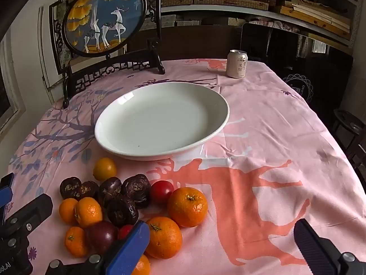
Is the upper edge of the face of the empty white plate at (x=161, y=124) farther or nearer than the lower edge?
Farther.
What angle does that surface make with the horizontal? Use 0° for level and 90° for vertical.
1°.
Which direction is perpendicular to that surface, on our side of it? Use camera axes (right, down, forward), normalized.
x=-0.06, y=-0.77, z=-0.64
